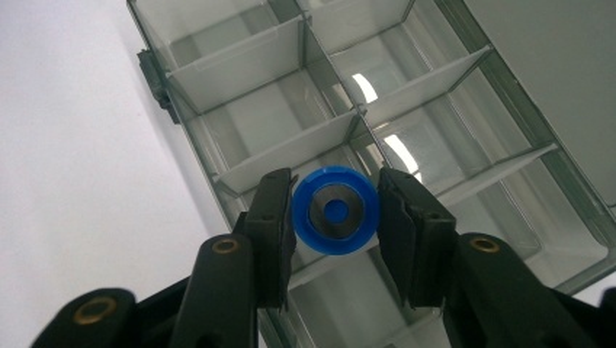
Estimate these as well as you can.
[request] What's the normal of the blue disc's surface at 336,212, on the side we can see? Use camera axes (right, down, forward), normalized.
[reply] x=0.00, y=-0.03, z=-1.00
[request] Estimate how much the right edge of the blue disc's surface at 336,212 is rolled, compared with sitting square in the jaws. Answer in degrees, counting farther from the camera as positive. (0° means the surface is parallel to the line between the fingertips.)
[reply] 0
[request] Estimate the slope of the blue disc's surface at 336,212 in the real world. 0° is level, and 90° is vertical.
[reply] 9 degrees.
